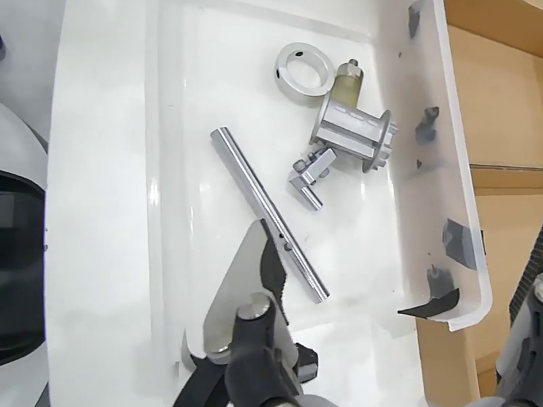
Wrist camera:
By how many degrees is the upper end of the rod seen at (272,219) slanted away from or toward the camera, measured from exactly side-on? 2 degrees away from the camera.
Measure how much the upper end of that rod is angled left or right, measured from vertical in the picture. 33 degrees left.
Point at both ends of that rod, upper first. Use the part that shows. (215,129) and (324,300)
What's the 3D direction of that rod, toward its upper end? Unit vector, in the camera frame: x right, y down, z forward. [-0.50, -0.86, 0.08]
